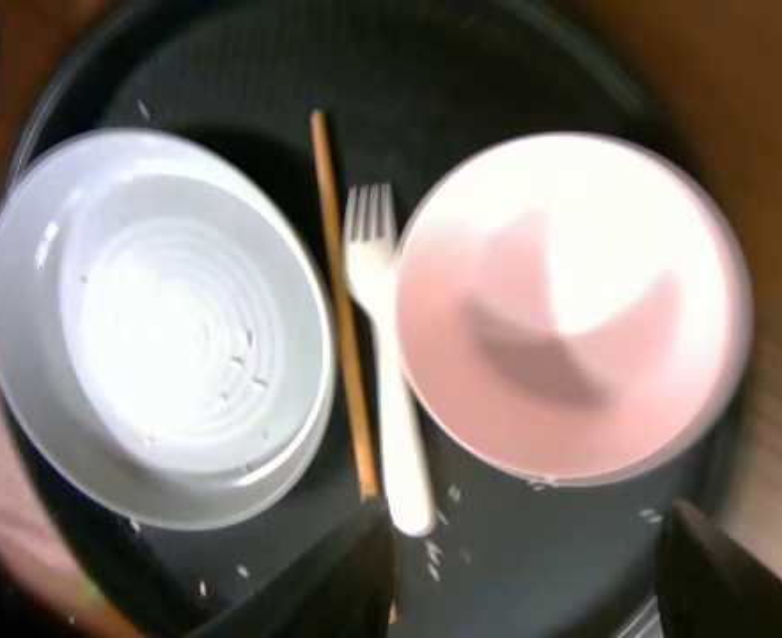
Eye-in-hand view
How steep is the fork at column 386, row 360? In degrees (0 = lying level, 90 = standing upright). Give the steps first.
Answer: Ends: lower column 415, row 537; upper column 359, row 186
Axis, upper to lower (right, down, forward): (0.15, 0.98, 0.12)
Up: (-0.40, 0.16, -0.90)
Result: 1 degree
